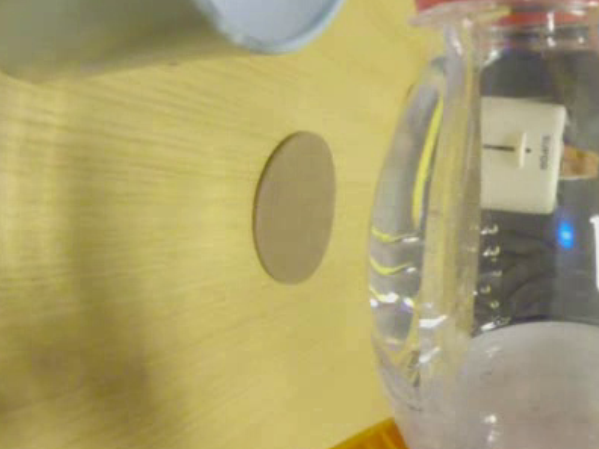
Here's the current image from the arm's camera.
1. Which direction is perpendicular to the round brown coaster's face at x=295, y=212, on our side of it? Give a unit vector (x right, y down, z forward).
(0.83, 0.07, -0.56)
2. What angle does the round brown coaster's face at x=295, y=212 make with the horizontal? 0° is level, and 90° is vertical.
0 degrees
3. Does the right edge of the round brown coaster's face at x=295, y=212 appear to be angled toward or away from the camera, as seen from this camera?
Away from the camera
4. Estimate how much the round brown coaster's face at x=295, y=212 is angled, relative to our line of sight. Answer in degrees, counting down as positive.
6
